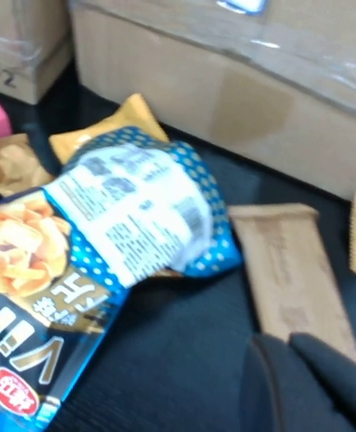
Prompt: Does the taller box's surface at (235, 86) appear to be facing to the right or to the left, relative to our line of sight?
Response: Left.

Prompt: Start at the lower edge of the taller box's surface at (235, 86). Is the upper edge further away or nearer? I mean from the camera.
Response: Nearer.

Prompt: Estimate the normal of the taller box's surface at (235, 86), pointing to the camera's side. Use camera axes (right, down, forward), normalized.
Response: x=-0.47, y=0.77, z=-0.44

